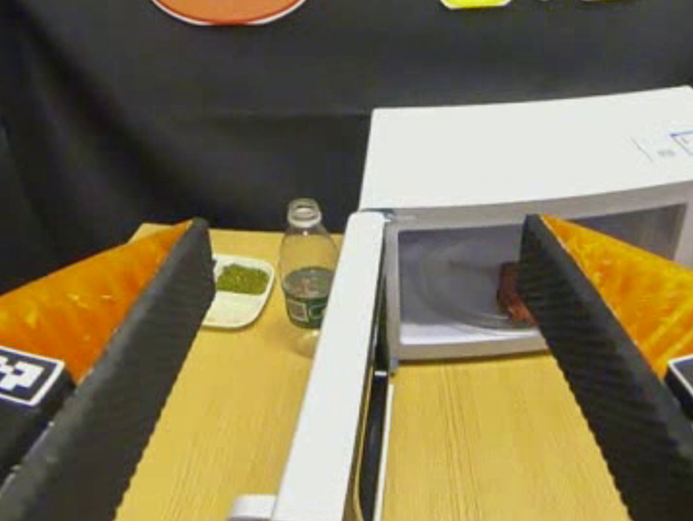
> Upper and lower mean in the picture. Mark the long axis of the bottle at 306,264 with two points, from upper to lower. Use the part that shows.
307,199 and 306,329
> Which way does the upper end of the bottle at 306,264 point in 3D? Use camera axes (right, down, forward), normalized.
x=0.04, y=-0.90, z=-0.44
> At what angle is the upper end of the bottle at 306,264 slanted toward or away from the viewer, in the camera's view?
27 degrees toward the viewer.
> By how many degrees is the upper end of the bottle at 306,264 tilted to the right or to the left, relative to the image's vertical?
1 degree to the right.
